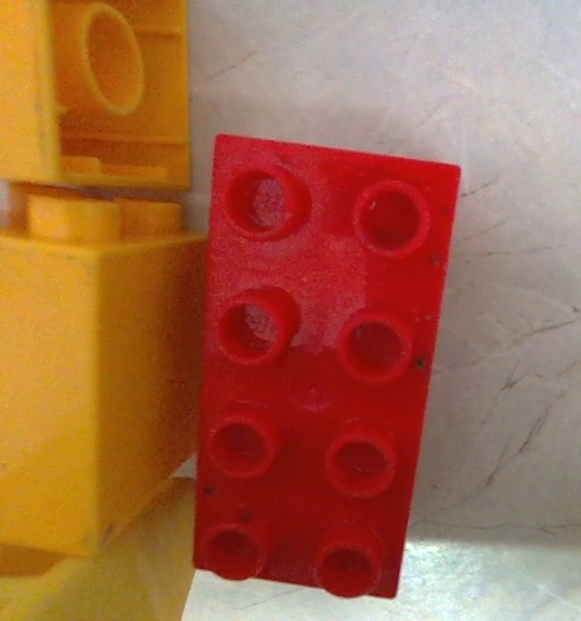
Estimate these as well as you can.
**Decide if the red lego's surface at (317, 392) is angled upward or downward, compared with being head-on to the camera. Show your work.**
Normal (right, down, forward): x=-0.23, y=0.17, z=-0.96
Result: down

